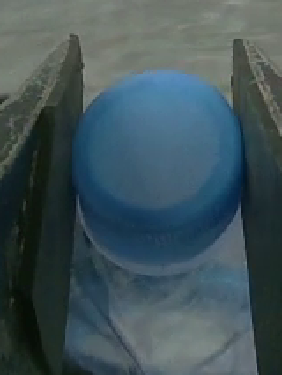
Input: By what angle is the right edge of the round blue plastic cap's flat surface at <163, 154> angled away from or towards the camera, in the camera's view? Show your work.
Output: Normal (right, down, forward): (-0.06, -0.32, -0.94)
Result: Towards the camera by 2 degrees.
